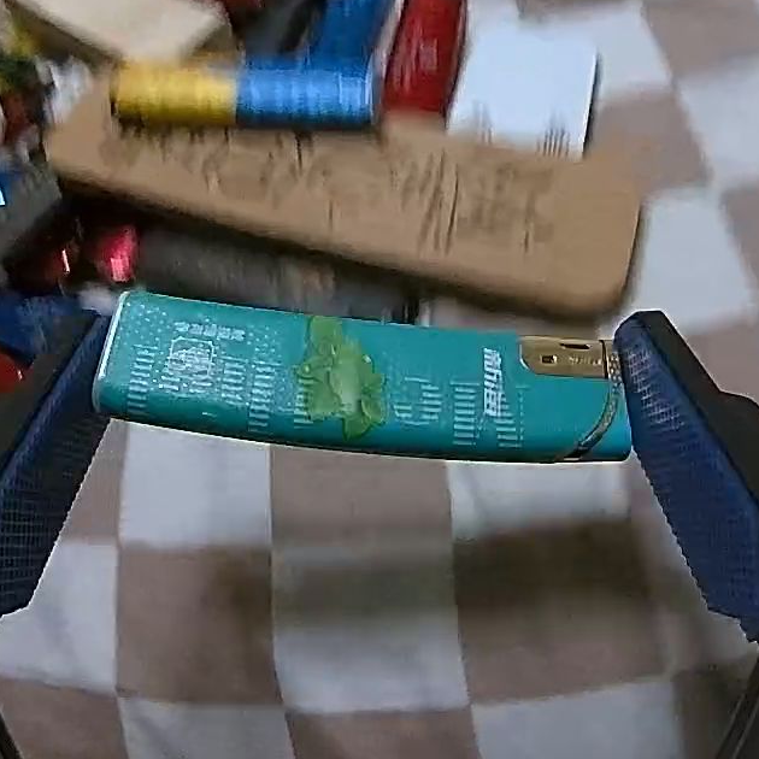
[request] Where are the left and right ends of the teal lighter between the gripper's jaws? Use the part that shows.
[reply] (x=98, y=353) and (x=633, y=402)
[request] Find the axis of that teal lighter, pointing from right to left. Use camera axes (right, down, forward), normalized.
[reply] (-1.00, -0.09, -0.04)
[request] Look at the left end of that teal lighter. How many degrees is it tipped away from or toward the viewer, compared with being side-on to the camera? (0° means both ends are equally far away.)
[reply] Toward by 1 degree.
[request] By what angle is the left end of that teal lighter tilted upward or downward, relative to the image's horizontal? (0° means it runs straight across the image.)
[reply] Up by 5 degrees.
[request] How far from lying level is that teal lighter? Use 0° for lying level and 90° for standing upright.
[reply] 15 degrees.
